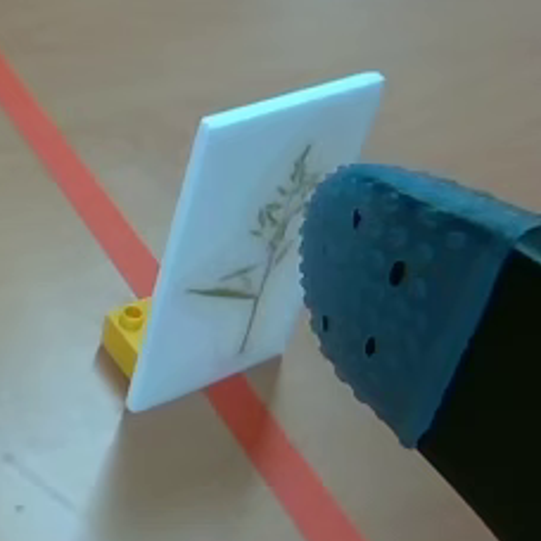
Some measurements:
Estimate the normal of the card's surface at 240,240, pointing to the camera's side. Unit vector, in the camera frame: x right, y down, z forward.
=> (0.63, 0.62, -0.46)
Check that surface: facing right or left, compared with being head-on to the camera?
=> right
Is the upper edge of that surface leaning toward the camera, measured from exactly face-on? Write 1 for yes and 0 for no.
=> 1
